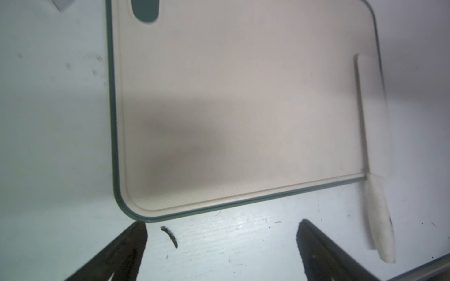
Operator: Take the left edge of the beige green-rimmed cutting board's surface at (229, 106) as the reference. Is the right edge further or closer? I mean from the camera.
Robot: Further
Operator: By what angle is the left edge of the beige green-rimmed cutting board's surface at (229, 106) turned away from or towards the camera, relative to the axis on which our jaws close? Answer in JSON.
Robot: {"direction": "towards", "degrees": 15}
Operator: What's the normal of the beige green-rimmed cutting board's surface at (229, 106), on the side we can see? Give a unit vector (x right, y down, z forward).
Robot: x=0.27, y=-0.06, z=-0.96
